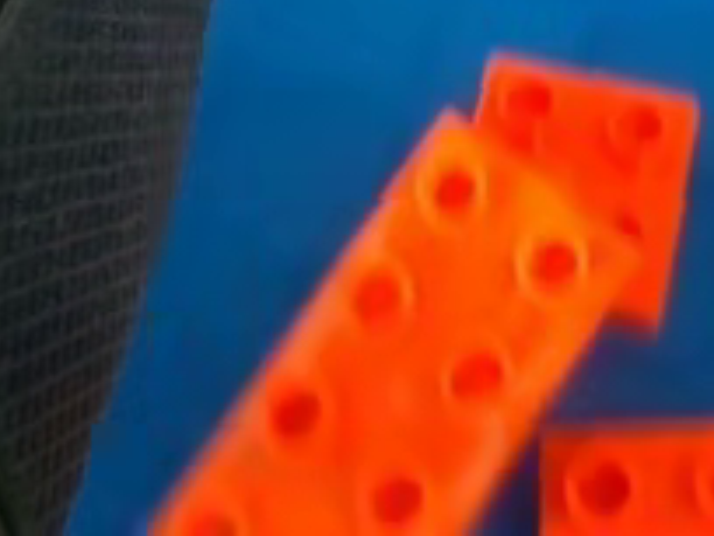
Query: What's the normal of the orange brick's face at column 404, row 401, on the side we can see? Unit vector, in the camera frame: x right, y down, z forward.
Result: x=-0.18, y=-0.25, z=-0.95
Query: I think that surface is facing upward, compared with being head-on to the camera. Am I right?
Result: Yes.
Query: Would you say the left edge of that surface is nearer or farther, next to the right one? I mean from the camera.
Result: Farther.
